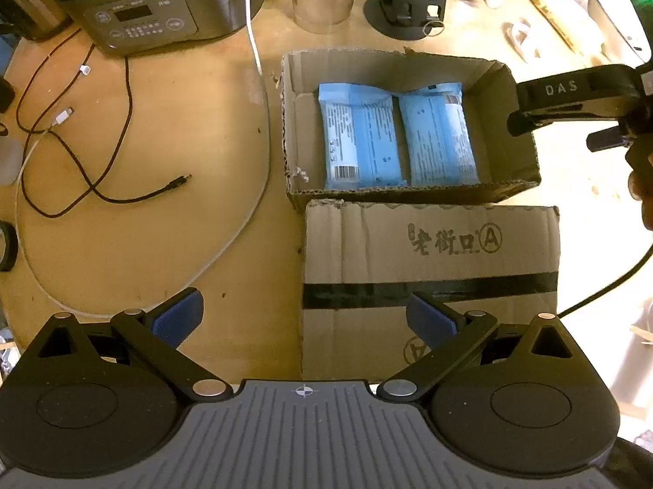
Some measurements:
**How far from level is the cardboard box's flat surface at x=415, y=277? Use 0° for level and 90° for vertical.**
1 degree

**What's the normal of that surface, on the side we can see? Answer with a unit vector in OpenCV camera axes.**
(0.06, -0.07, -1.00)

